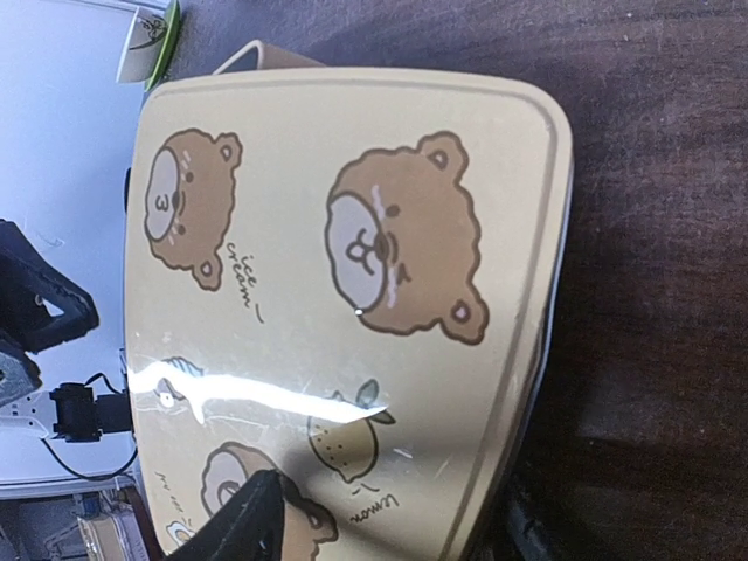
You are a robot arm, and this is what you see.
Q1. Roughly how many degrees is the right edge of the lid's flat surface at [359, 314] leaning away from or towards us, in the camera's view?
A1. Towards us by 26 degrees

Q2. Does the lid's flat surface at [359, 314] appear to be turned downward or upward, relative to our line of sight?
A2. Downward

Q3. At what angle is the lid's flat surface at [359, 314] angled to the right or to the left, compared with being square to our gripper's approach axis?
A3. To the left by 23 degrees

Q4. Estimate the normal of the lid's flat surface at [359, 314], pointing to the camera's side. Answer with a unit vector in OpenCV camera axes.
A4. (-0.40, 0.09, -0.91)

